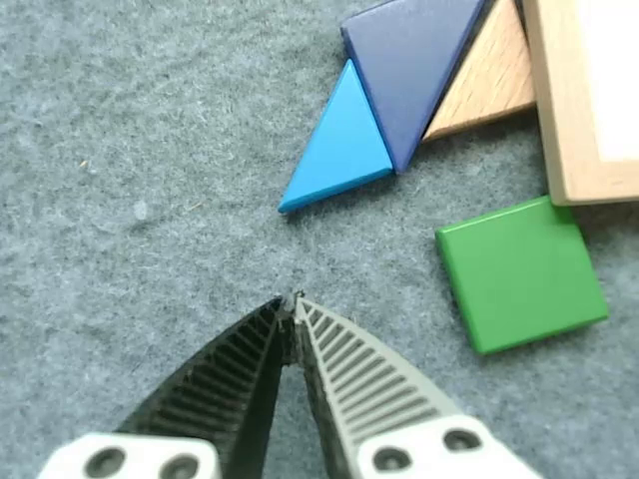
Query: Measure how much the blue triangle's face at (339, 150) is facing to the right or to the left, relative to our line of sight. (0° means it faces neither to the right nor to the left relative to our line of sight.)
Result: 4 degrees left
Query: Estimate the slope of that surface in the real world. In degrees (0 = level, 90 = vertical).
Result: 1 degree
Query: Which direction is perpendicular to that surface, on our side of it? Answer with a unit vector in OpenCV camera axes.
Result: [-0.11, -0.05, -0.99]
